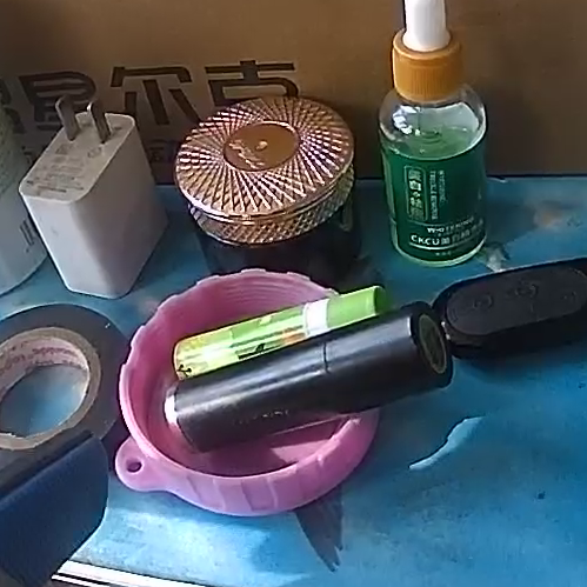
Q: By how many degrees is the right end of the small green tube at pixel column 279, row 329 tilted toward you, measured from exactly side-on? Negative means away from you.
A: 28
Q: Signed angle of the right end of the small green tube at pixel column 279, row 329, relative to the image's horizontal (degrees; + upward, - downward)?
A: 18
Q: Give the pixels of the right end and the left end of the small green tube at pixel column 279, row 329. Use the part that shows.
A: column 386, row 295 and column 172, row 363
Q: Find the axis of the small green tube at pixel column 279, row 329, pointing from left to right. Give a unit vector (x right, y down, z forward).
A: (0.85, -0.29, -0.43)
